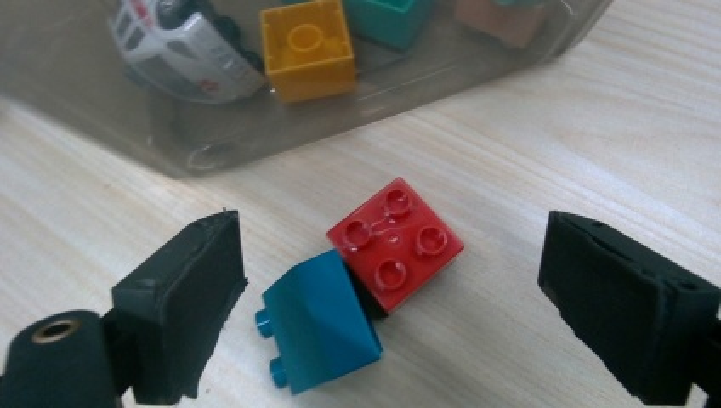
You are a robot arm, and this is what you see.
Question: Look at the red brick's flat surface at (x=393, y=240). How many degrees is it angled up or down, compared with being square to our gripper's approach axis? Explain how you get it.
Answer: Normal (right, down, forward): [-0.03, -0.33, -0.94]
Fingers: [-0.01, -0.29, 0.96]
Result: 36 degrees up

